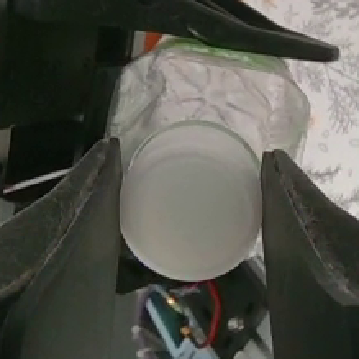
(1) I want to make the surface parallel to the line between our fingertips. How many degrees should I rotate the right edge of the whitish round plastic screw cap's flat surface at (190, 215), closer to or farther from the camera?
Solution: turn it 2 degrees closer to the camera
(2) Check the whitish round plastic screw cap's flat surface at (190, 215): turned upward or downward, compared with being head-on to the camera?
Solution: down
